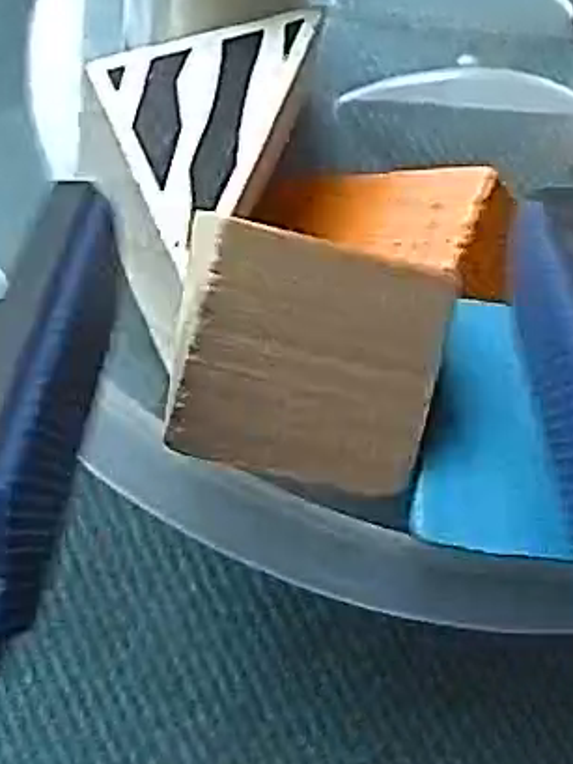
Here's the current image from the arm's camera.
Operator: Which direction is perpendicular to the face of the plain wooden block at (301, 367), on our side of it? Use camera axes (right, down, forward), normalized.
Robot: [-0.04, 0.26, -0.97]
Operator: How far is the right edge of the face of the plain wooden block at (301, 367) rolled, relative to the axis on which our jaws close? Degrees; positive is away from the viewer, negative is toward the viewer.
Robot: -2
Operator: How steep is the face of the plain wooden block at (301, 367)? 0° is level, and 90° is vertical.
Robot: 38°
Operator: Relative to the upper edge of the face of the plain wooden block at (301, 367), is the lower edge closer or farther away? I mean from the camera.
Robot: farther away
